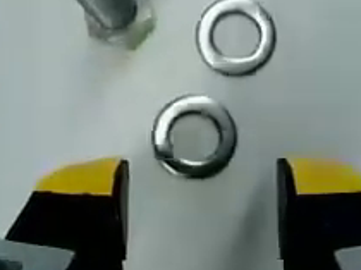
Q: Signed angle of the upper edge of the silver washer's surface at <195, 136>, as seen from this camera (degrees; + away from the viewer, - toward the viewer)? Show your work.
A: Normal (right, down, forward): [-0.04, 0.05, -1.00]
Result: -3
